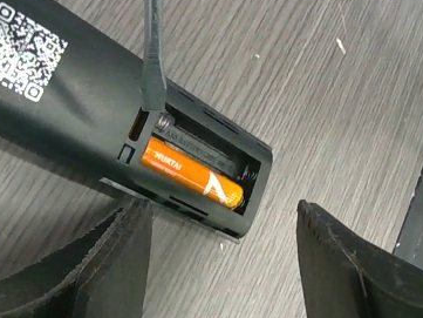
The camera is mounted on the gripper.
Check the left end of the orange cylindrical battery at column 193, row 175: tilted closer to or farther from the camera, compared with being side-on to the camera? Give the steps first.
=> Ends: left column 144, row 149; right column 242, row 201
Axis, right to left (right, down, forward): (-0.73, -0.42, -0.53)
Result: Closer.
